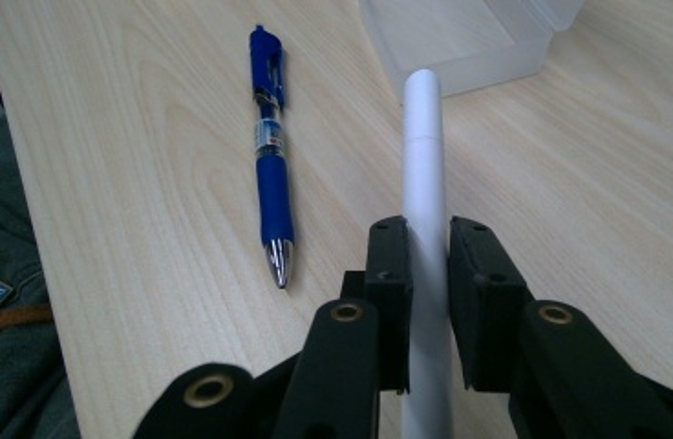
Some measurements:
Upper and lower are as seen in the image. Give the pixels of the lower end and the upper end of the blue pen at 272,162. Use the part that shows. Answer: 279,288 and 264,25
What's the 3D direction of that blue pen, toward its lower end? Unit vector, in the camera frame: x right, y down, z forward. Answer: x=0.12, y=0.85, z=-0.52
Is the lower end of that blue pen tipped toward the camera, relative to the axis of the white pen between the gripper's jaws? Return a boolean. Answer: true
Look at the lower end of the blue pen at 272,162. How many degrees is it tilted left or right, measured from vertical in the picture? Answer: right by 3°
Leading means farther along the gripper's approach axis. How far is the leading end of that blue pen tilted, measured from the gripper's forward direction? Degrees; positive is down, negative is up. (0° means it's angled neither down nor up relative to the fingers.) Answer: -41
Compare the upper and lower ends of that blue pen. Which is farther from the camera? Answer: upper
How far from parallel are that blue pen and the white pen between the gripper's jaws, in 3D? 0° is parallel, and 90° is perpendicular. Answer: 17°
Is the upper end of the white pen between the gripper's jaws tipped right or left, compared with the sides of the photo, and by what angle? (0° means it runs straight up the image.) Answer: left by 3°
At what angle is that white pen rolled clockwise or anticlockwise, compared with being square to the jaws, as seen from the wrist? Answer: anticlockwise by 1°
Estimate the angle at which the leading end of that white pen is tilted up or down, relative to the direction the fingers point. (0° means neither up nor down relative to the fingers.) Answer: up by 55°
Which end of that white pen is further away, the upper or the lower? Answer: upper
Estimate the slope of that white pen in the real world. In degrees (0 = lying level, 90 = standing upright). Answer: 13°
